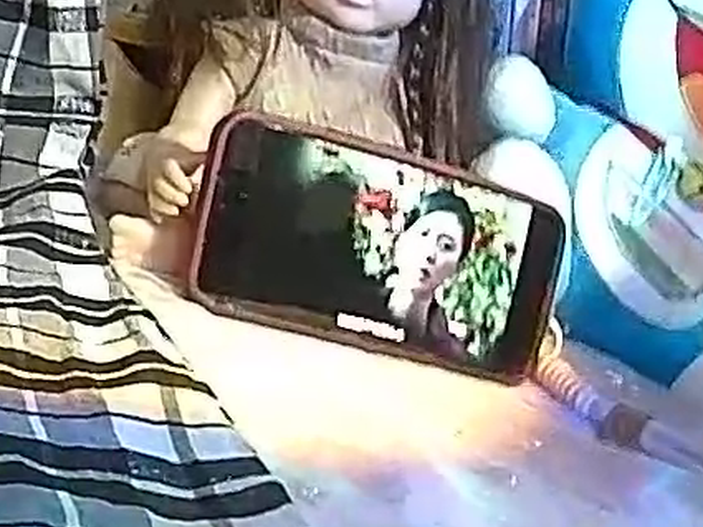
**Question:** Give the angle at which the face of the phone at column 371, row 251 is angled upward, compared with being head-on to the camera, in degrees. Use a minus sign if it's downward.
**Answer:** -8

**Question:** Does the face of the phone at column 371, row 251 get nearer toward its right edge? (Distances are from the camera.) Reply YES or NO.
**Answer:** NO

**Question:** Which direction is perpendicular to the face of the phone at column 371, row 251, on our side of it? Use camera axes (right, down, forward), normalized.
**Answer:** x=0.40, y=0.13, z=-0.91

